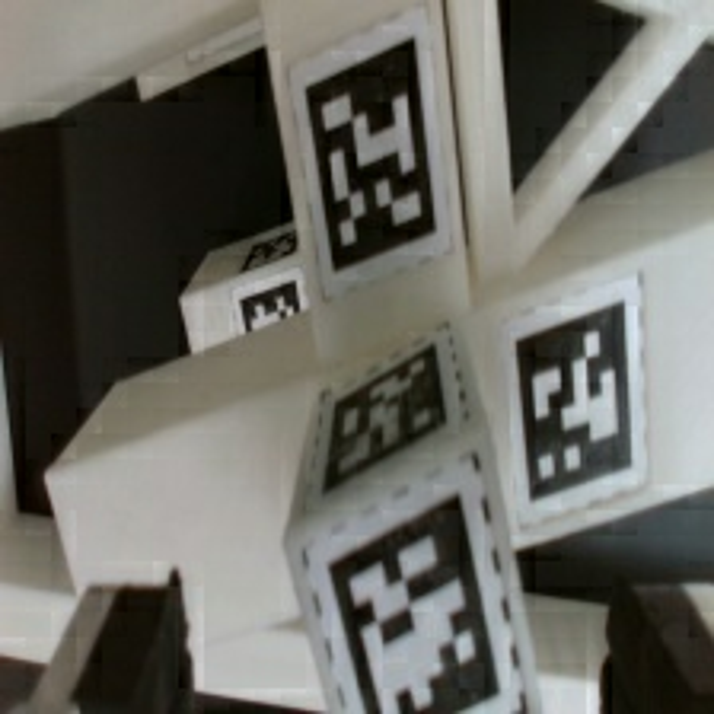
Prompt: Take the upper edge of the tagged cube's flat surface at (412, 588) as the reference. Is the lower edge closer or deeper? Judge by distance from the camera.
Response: deeper

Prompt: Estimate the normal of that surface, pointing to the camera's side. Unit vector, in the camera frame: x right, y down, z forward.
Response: (-0.05, 0.33, -0.94)

